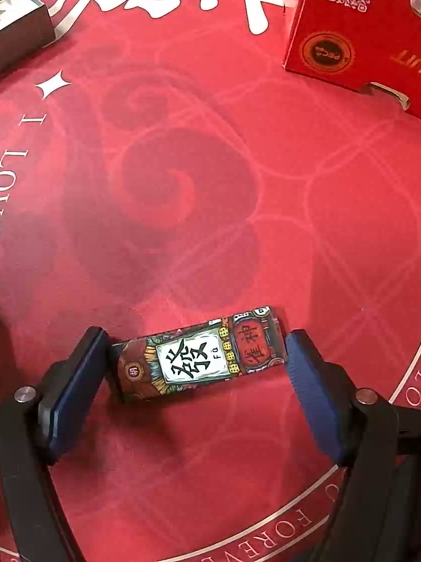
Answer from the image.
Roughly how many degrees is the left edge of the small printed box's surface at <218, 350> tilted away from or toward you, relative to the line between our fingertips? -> 1° toward.
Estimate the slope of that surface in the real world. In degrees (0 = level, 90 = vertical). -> 2°.
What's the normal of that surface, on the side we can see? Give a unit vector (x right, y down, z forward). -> (0.06, -0.17, -0.98)
